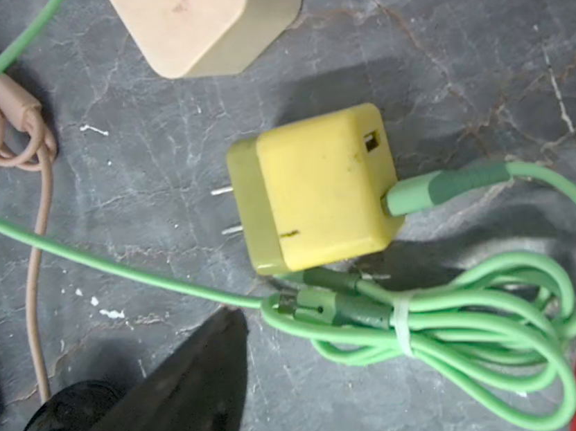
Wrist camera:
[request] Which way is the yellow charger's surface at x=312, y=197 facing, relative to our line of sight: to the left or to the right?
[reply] left
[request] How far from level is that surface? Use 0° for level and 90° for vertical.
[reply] 1 degree
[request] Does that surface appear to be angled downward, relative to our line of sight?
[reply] yes
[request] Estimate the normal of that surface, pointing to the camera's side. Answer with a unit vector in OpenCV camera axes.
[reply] [-0.53, 0.30, -0.80]
